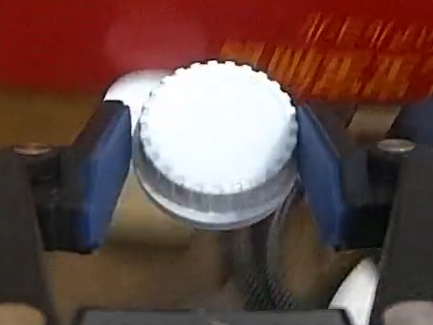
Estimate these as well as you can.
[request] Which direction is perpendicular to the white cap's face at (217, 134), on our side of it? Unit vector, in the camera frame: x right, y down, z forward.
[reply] x=0.01, y=-0.32, z=-0.95
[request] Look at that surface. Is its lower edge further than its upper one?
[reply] No
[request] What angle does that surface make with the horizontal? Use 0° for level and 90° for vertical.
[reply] 28°
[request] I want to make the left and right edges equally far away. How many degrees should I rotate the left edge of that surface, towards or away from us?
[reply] Turn it away from us by 1°
